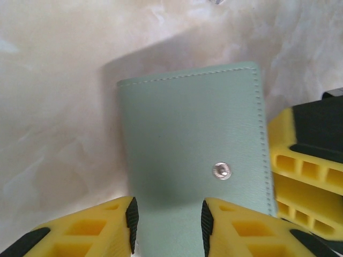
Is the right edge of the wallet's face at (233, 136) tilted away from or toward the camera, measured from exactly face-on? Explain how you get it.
Normal (right, down, forward): (0.22, 0.07, -0.97)
Result: away
